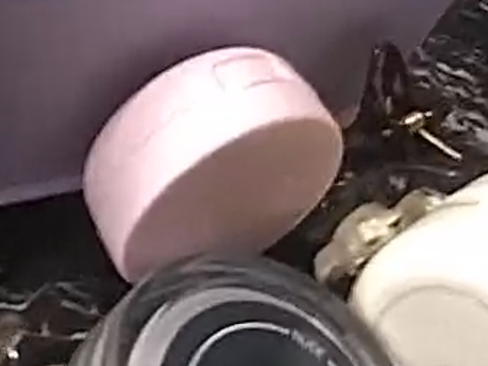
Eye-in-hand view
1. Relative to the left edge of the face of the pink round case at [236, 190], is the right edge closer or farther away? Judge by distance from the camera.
Farther away.
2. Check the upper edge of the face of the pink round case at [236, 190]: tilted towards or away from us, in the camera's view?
Towards.
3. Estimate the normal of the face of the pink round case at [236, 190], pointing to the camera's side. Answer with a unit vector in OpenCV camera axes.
[0.51, 0.72, -0.46]
